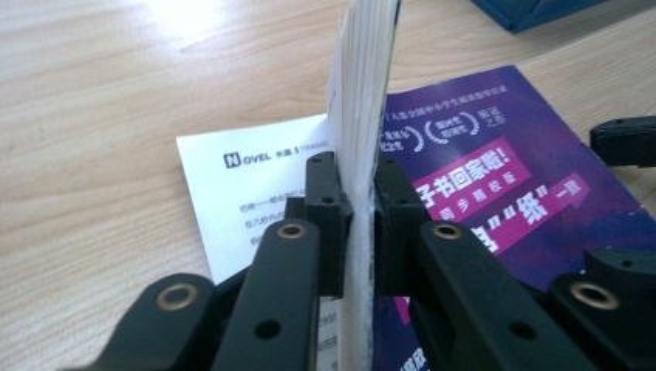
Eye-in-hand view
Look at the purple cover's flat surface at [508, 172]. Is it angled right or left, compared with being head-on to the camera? Right.
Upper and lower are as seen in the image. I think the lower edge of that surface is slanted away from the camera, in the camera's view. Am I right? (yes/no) No.
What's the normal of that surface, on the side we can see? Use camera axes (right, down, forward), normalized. [0.13, -0.49, -0.86]
